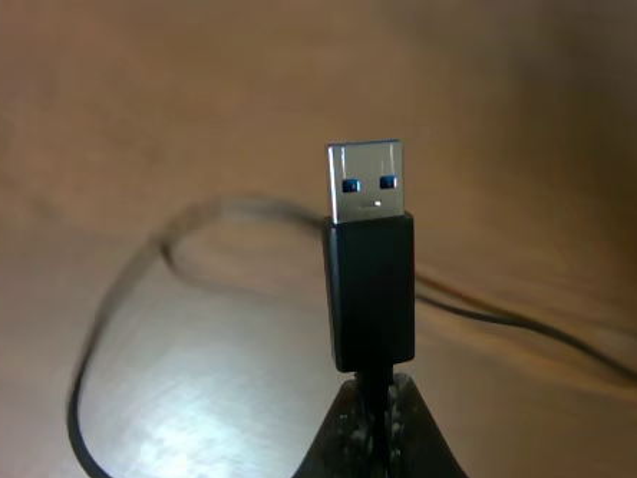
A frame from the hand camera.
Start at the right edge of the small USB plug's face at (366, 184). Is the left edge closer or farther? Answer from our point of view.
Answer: Closer.
